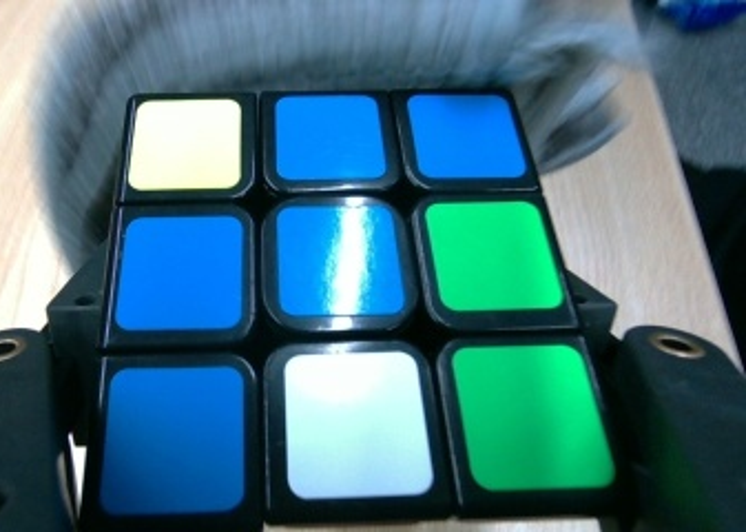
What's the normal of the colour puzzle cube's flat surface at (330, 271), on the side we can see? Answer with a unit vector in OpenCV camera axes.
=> x=0.13, y=-0.43, z=-0.89
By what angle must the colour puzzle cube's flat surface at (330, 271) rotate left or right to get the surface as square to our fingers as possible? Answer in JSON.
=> {"turn": "right", "degrees": 4}
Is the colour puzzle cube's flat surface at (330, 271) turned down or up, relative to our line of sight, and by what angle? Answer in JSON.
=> {"direction": "up", "degrees": 25}
